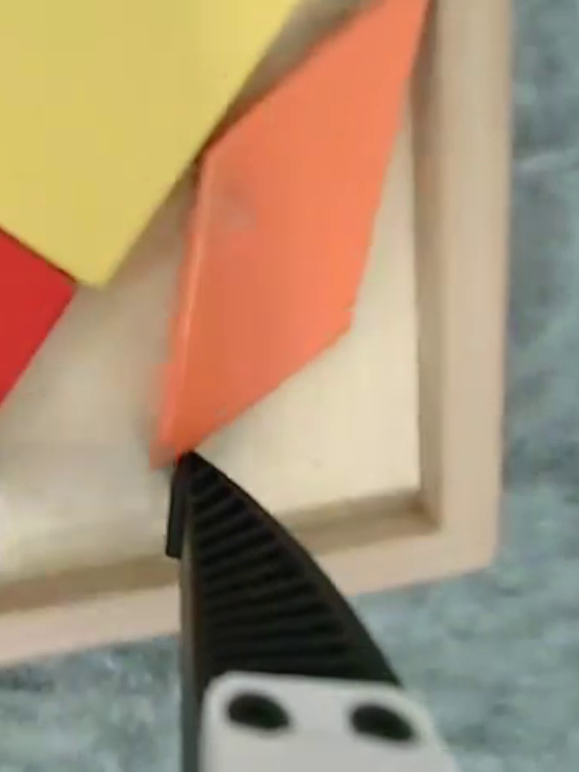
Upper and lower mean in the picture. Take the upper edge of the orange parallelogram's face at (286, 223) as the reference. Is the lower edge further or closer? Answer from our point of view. further
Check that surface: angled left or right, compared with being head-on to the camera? right
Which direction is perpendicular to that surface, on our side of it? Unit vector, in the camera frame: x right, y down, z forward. x=0.37, y=0.45, z=-0.81
